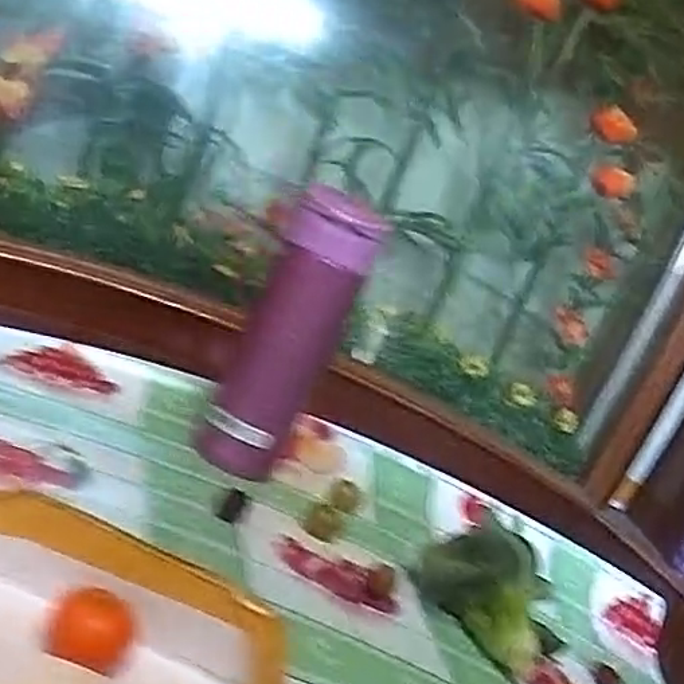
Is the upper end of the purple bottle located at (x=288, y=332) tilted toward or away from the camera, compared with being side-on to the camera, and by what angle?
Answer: toward by 8 deg
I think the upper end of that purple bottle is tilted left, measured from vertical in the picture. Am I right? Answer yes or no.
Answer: no
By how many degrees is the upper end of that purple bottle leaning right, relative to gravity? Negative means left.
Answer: 0
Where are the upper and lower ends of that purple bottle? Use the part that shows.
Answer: (x=347, y=195) and (x=226, y=471)
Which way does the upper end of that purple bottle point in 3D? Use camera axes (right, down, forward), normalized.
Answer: x=0.44, y=-0.89, z=-0.11
